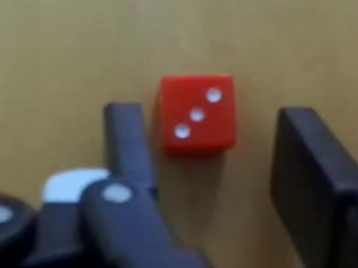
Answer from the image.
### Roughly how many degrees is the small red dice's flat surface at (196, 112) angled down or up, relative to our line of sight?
5° up

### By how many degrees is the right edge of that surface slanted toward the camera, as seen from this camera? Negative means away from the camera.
-8

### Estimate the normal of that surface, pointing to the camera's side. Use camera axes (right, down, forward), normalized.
[0.11, -0.06, -0.99]

